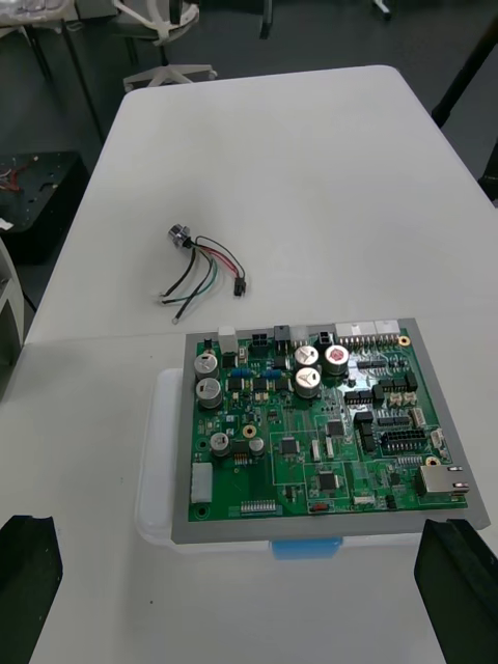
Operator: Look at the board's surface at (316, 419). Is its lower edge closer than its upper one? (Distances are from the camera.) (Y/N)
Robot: Y
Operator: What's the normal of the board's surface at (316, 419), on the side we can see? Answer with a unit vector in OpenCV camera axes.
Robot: [-0.07, -0.61, -0.79]
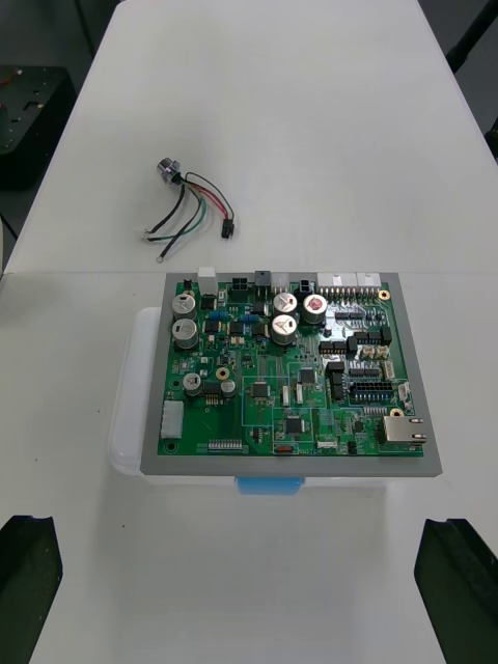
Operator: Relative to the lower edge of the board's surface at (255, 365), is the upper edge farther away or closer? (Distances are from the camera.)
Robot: farther away
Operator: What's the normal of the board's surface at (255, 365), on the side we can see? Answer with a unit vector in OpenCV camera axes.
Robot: [-0.01, -0.51, -0.86]
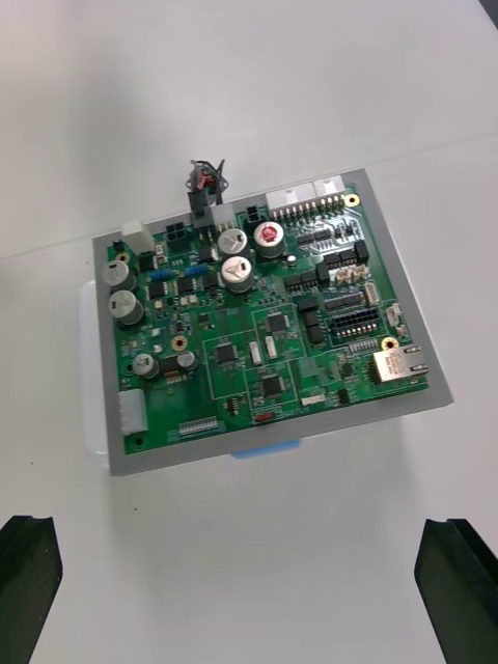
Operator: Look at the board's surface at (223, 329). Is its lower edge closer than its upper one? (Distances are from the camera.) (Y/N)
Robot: Y
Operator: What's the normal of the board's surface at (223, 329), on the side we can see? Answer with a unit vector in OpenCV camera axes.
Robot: [-0.14, -0.32, -0.94]
